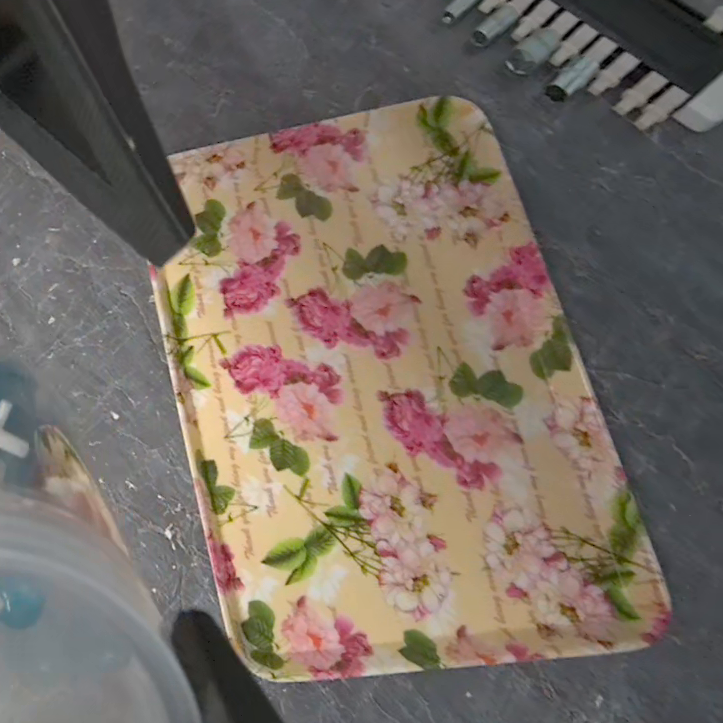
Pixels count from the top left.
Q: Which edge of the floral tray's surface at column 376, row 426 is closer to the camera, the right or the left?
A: left
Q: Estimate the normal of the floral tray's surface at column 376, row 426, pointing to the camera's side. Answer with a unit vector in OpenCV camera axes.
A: [0.31, -0.19, -0.93]
